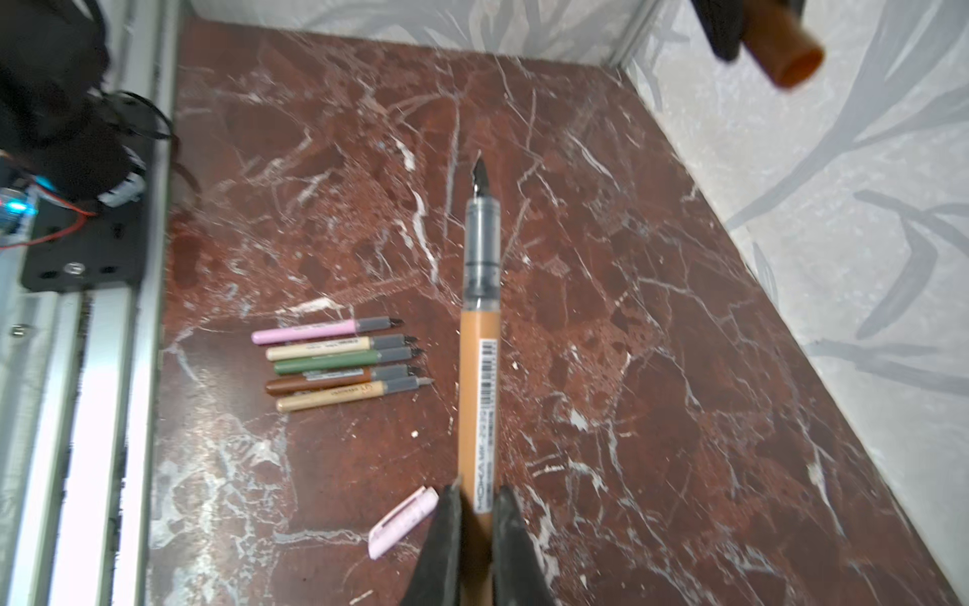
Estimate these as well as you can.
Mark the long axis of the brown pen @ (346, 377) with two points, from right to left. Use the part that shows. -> (417, 368) and (265, 387)
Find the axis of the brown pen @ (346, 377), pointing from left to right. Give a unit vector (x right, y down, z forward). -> [0.94, -0.06, 0.34]
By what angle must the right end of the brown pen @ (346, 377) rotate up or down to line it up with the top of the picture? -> Turn it 7° down.
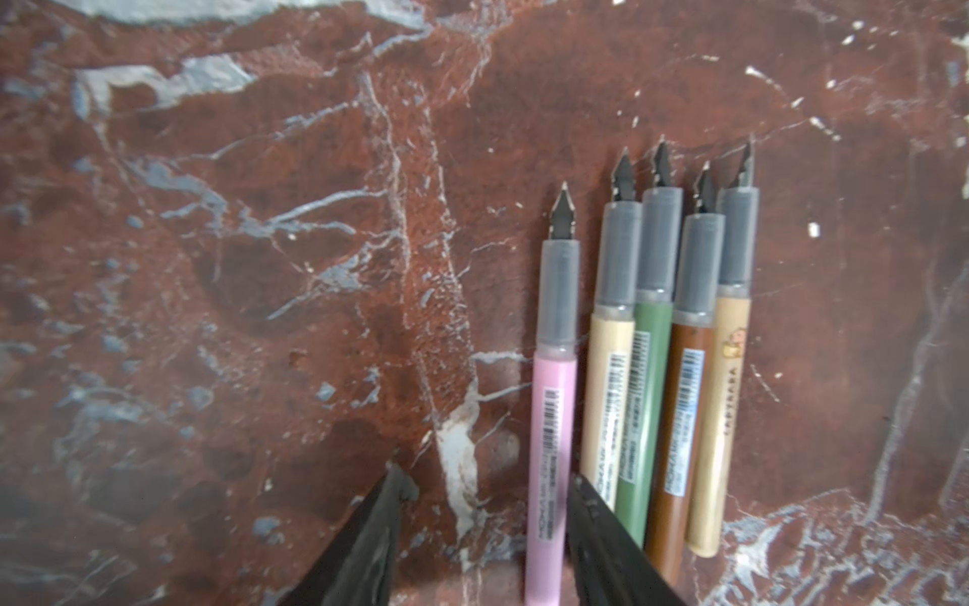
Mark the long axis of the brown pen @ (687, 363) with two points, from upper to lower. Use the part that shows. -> (713, 162) and (658, 578)
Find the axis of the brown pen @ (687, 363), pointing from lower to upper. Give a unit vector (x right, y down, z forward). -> [0.10, -0.99, -0.07]
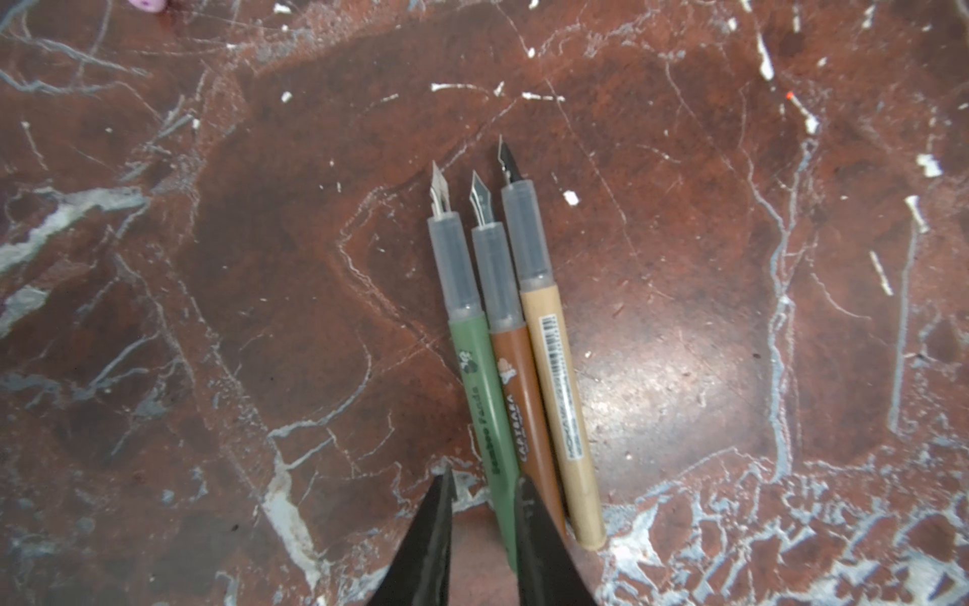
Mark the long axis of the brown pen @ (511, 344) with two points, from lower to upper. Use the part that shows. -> (553, 540) and (474, 172)
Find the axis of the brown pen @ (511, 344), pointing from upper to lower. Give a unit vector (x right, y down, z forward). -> [0.22, 0.97, 0.02]
